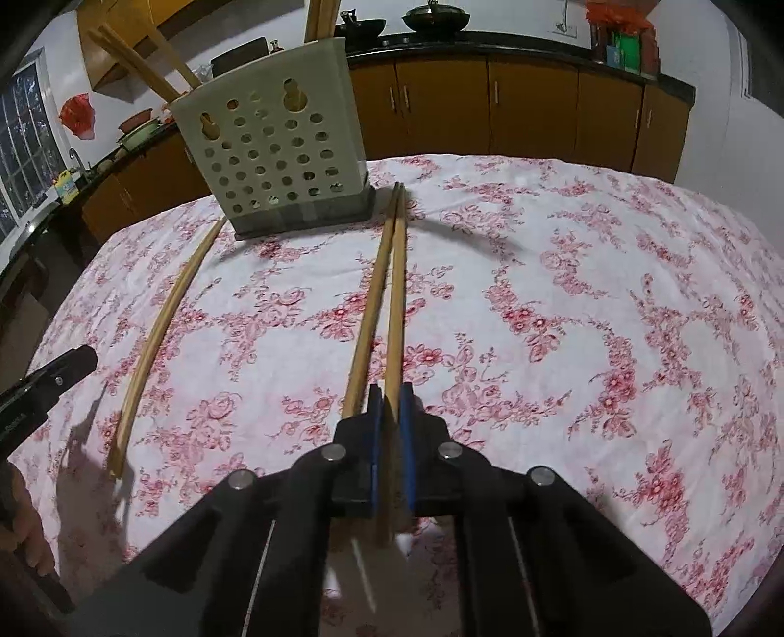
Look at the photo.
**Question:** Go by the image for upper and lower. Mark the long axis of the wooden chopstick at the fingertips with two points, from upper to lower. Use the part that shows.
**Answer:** (x=402, y=186) and (x=385, y=547)

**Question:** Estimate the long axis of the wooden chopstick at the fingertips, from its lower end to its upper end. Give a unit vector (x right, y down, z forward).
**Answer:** [0.04, -0.78, 0.62]

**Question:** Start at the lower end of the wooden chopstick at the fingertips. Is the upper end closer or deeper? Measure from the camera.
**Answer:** deeper

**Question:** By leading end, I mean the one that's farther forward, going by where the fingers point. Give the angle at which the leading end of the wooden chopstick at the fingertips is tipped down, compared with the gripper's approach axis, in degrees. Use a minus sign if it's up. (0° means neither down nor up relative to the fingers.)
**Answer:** -37

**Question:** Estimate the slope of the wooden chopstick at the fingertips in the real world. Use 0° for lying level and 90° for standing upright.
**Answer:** 0°

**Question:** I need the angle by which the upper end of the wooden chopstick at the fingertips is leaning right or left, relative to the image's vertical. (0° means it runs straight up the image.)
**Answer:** right by 3°

